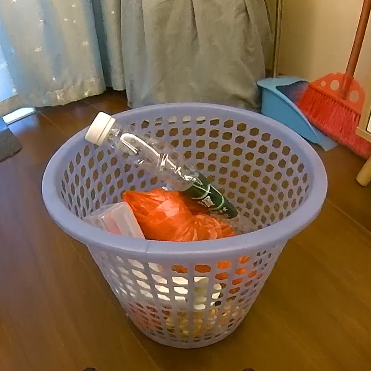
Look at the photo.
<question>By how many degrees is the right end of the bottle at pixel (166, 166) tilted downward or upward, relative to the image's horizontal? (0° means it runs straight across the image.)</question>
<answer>33 degrees down</answer>
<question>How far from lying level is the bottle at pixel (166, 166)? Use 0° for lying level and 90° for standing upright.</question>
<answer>35 degrees</answer>
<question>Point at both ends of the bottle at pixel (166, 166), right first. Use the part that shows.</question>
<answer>(237, 216) and (92, 121)</answer>
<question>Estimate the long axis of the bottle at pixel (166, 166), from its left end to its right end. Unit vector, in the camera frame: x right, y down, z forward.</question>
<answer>[0.81, 0.57, 0.12]</answer>
